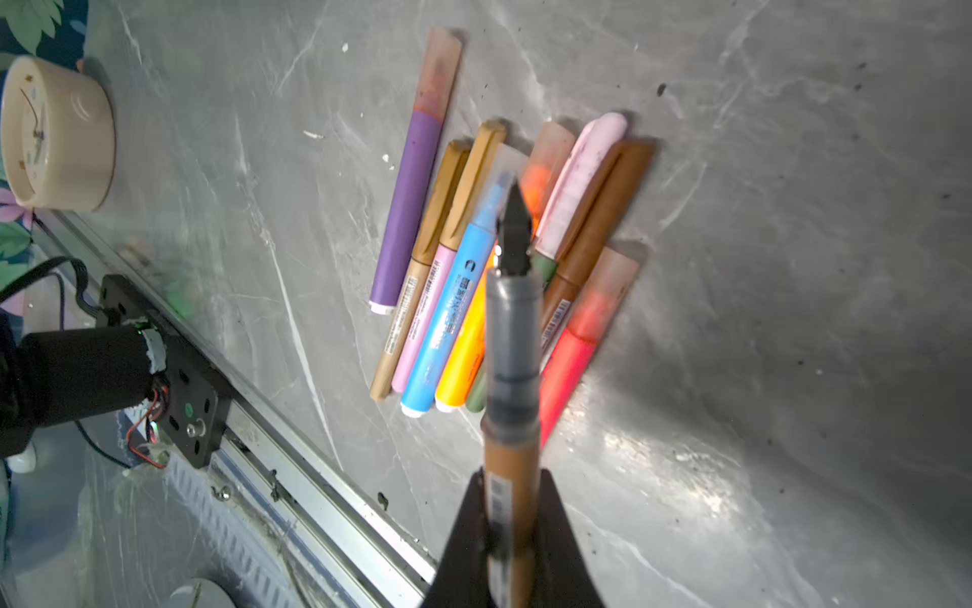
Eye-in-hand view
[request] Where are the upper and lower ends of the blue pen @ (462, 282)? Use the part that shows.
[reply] (514, 149) and (410, 416)
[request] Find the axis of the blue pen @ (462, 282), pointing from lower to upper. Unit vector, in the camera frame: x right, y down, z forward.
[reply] x=0.39, y=-0.89, z=-0.23
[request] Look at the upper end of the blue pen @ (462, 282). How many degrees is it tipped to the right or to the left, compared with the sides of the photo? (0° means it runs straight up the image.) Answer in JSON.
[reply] {"direction": "right", "degrees": 21}
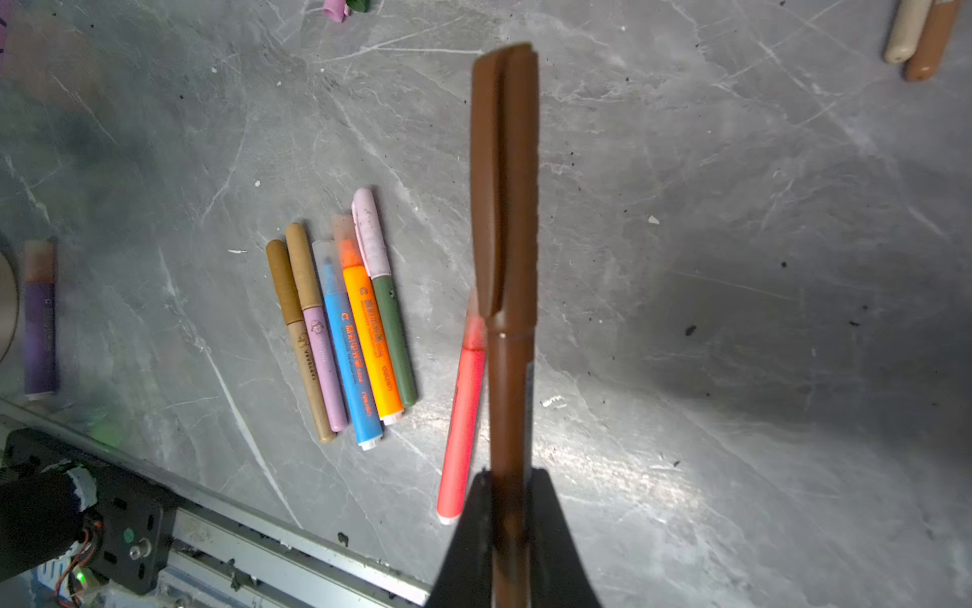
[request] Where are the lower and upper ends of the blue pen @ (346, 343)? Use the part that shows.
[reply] (372, 448) and (321, 240)
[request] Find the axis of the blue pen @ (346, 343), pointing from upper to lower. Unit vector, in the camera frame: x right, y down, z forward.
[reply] x=0.30, y=0.95, z=-0.11
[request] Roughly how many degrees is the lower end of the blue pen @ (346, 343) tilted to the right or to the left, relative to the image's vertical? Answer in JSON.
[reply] {"direction": "right", "degrees": 14}
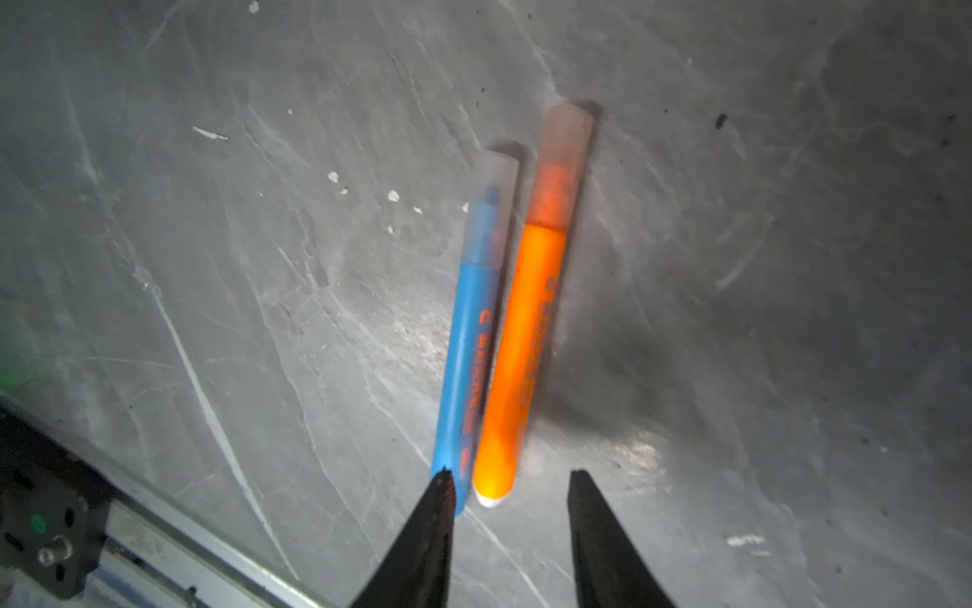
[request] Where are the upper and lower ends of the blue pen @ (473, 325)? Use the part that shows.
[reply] (499, 152) and (447, 515)
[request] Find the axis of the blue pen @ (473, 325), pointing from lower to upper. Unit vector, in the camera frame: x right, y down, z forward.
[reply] x=0.15, y=-0.97, z=-0.17
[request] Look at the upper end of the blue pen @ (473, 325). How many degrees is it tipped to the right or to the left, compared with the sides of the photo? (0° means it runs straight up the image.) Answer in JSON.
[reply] {"direction": "right", "degrees": 8}
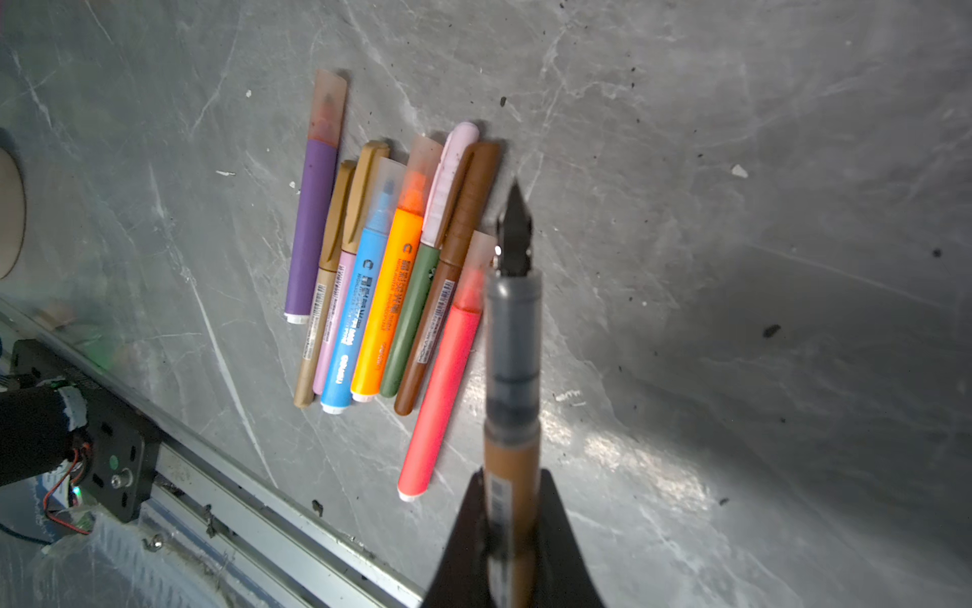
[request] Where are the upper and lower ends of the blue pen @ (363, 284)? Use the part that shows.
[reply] (394, 161) and (330, 413)
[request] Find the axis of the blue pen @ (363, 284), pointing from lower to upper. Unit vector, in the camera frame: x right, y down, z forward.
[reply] x=0.29, y=-0.95, z=-0.13
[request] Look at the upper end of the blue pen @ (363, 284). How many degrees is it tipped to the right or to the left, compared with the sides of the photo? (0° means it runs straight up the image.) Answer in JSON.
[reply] {"direction": "right", "degrees": 14}
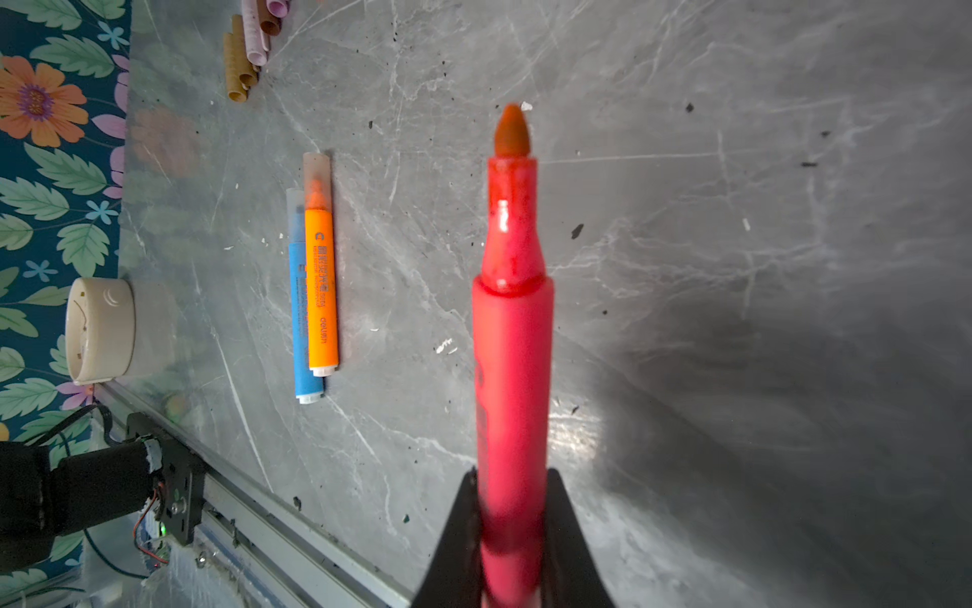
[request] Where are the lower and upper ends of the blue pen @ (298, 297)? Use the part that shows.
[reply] (302, 404) and (295, 188)
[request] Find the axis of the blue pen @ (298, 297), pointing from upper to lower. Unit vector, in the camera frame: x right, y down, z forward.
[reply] x=0.11, y=0.99, z=-0.11
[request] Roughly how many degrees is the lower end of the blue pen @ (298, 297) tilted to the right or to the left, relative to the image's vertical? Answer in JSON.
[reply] {"direction": "right", "degrees": 2}
